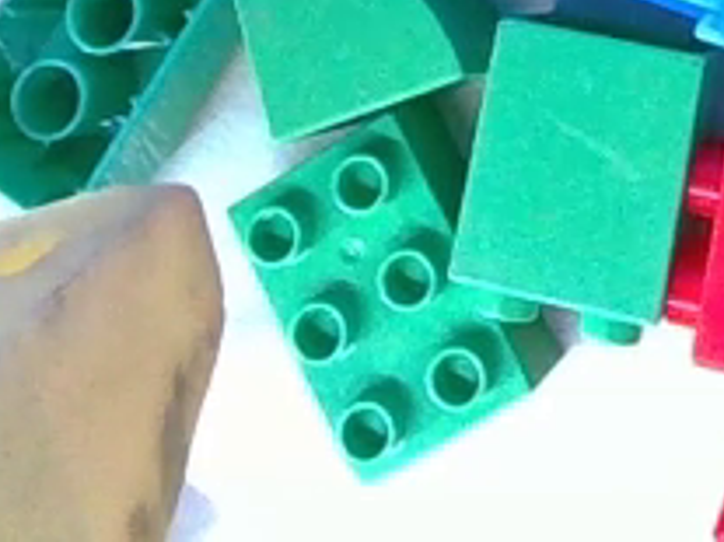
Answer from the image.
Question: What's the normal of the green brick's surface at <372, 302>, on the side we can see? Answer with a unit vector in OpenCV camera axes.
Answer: (-0.37, 0.21, -0.91)

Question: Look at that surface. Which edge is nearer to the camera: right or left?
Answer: the right edge

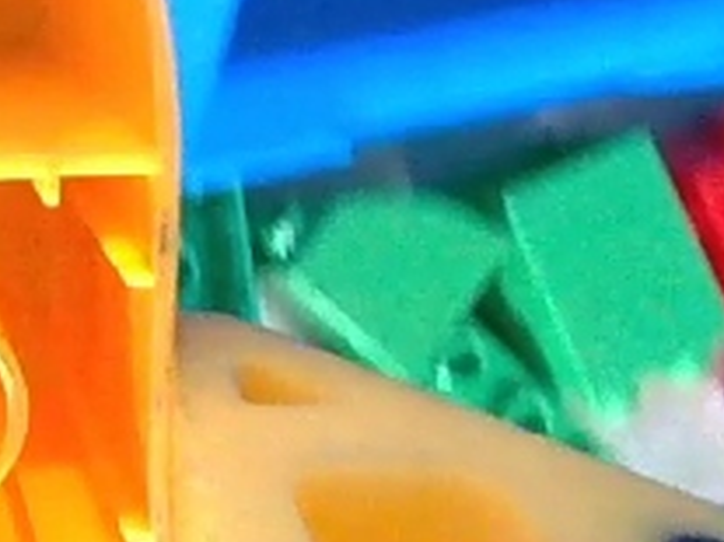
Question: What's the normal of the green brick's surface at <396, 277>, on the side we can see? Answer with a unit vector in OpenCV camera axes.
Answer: (0.43, 0.06, -0.90)

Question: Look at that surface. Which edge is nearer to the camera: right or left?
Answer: the left edge

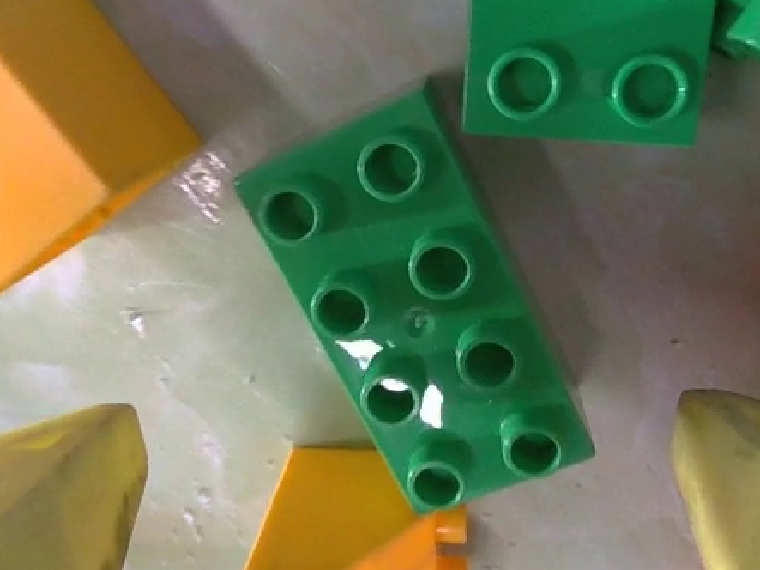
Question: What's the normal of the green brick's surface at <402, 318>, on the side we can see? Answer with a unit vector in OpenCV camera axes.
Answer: (-0.14, 0.41, -0.90)

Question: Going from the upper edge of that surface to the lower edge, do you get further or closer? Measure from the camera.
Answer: further

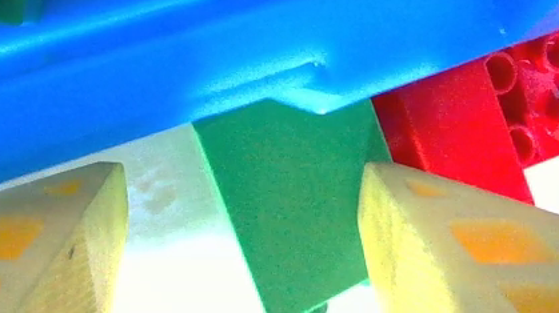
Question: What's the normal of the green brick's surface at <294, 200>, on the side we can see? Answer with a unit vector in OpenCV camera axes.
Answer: (0.28, 0.28, -0.92)

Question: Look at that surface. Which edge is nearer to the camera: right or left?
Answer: the left edge

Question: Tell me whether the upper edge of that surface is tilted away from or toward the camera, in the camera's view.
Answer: toward the camera

